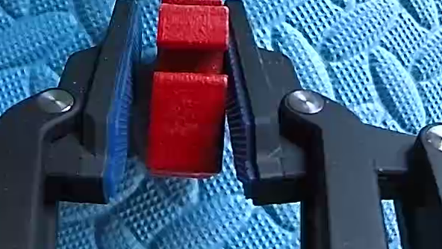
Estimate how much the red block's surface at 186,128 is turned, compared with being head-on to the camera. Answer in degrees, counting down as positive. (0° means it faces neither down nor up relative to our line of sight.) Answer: 22
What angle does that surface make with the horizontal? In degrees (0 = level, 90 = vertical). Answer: 23 degrees
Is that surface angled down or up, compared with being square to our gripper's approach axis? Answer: up
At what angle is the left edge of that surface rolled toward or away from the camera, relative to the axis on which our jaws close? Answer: 1 degree toward the camera
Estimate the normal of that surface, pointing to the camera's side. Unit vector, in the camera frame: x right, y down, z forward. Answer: [0.12, 0.37, -0.92]
